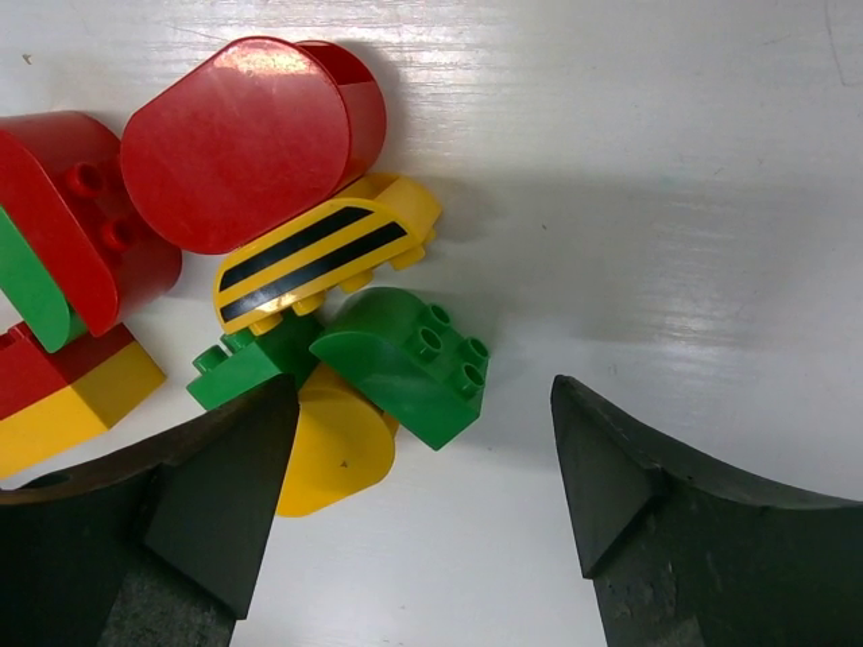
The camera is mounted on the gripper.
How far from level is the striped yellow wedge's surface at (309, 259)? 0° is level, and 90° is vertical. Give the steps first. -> Normal (right, down, forward): [-0.19, 0.45, -0.87]
Up: [-0.18, 0.45, -0.88]
Result: 1°
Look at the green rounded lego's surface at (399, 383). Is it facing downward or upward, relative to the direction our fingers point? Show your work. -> Normal (right, down, forward): [-0.17, 0.43, -0.89]
Fingers: [0.02, -0.77, 0.64]
Result: up
